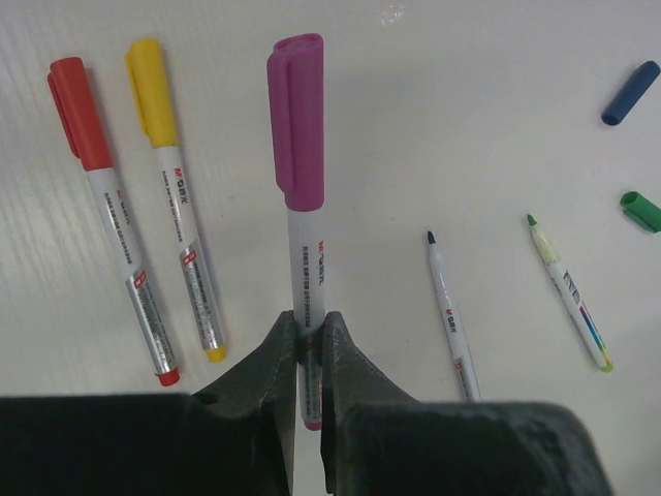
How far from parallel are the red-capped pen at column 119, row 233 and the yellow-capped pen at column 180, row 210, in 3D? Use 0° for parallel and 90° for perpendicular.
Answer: 3°
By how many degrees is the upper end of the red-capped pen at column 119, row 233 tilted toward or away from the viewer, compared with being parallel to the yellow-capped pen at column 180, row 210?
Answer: away by 1°
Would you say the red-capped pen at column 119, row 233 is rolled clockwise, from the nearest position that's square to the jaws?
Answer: no
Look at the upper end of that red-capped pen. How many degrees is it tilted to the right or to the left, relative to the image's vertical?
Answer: left by 19°
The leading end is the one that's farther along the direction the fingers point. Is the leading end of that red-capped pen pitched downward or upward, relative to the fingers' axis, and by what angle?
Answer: up by 57°
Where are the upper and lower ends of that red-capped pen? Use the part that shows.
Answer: column 58, row 58 and column 173, row 384
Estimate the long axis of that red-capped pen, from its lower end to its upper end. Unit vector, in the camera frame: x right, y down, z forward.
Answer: (-0.21, -0.95, -0.23)
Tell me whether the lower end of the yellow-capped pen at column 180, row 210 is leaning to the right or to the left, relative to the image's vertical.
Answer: right
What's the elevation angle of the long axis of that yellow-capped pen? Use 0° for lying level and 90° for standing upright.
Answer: 1°
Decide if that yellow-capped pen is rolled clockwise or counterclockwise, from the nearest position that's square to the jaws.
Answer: CCW
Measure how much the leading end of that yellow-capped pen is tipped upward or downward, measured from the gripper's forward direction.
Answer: up by 56°
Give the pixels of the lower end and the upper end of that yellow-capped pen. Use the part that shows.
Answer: column 219, row 361 and column 138, row 39
